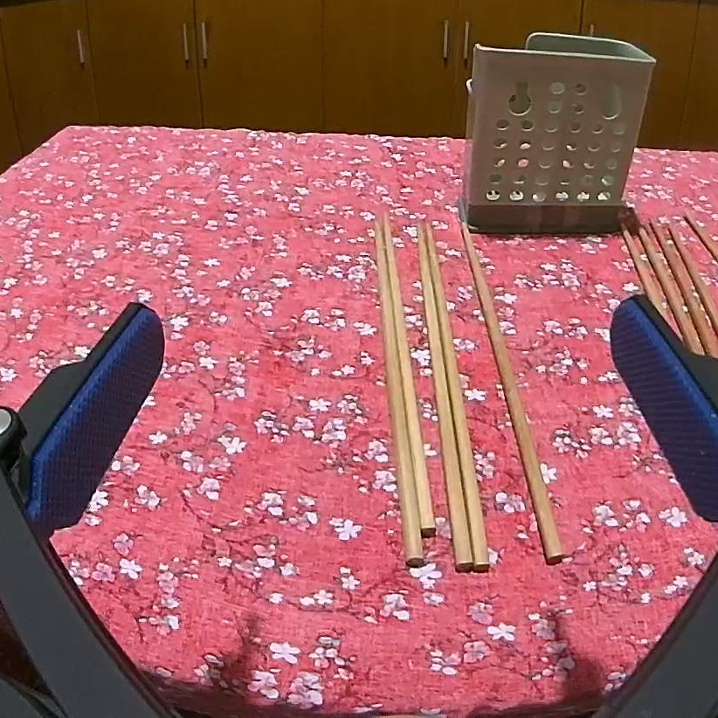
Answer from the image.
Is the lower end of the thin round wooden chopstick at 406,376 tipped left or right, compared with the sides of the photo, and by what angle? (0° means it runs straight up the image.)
8 degrees right
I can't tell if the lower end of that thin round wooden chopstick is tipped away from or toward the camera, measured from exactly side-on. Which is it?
toward the camera
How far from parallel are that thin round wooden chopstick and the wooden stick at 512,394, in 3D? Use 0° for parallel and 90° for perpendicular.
3 degrees
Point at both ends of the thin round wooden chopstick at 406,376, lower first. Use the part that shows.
429,535 and 384,214
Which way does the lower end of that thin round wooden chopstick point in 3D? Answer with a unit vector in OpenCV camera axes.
[0.03, 0.70, -0.71]
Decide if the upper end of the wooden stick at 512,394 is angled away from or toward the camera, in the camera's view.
away from the camera
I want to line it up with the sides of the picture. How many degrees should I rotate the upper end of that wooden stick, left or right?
turn it 15 degrees right
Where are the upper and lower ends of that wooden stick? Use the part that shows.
462,223 and 555,563
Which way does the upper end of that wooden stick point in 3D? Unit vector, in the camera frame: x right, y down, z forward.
[0.00, -0.73, 0.69]
